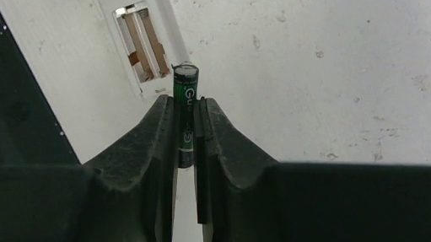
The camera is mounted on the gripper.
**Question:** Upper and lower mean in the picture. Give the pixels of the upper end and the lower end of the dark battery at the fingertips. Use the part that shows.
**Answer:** column 185, row 62 and column 184, row 168

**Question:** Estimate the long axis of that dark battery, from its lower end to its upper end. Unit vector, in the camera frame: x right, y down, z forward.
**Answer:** [0.03, -0.92, -0.38]

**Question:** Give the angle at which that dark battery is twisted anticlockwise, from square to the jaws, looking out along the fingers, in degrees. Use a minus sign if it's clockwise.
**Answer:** -1

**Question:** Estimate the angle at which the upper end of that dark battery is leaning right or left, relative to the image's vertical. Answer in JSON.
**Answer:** {"direction": "none", "degrees": 0}

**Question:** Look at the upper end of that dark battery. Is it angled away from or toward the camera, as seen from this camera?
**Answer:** Toward

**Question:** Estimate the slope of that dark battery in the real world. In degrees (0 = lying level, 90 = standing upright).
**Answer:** 1 degree

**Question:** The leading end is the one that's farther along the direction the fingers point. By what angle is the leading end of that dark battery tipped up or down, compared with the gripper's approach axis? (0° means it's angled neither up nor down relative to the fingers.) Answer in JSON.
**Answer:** {"direction": "up", "degrees": 53}

